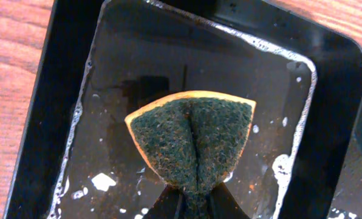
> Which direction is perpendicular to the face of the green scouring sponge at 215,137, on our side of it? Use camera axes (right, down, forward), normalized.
(-0.07, -0.22, -0.97)
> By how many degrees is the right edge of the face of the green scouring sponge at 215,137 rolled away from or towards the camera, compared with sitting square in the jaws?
0 deg
